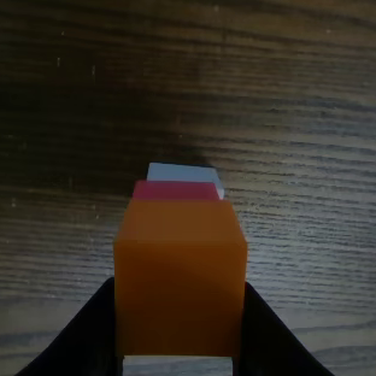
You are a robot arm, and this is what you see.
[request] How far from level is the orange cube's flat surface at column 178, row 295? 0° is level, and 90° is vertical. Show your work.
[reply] Normal (right, down, forward): x=0.03, y=0.23, z=-0.97
Up: x=0.05, y=0.30, z=-0.95
Result: 5 deg
